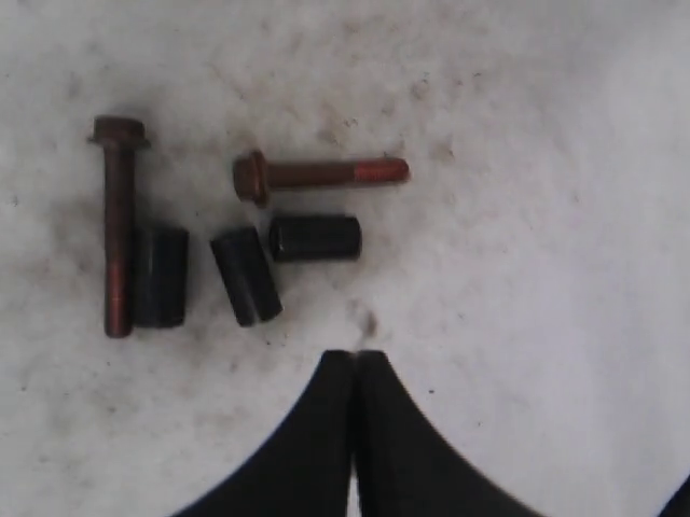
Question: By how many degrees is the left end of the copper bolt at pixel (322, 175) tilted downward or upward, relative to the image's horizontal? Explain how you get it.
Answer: Ends: left (234, 180); right (408, 170)
Result: downward by 3 degrees

